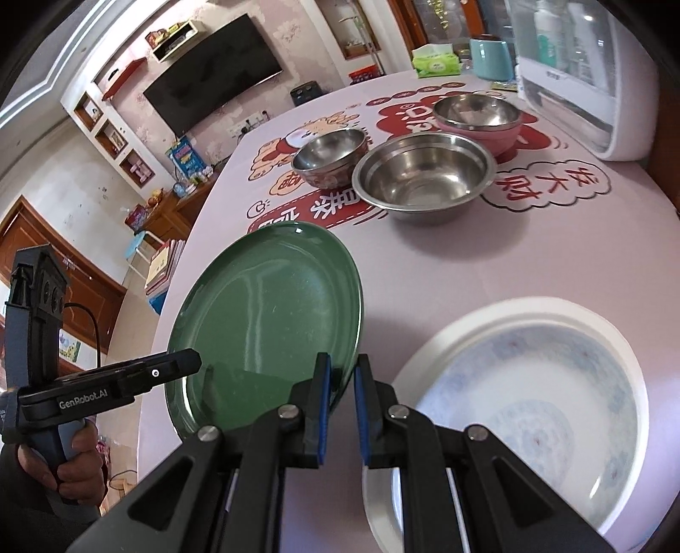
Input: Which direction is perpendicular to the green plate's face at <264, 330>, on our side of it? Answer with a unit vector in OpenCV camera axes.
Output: [-0.42, -0.45, -0.79]
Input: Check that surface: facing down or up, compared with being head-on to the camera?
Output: up
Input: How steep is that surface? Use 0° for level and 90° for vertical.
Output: 6°
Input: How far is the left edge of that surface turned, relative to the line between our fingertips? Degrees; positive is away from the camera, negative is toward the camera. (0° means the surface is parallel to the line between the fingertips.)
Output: 25
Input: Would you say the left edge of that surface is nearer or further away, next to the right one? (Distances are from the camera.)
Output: further away
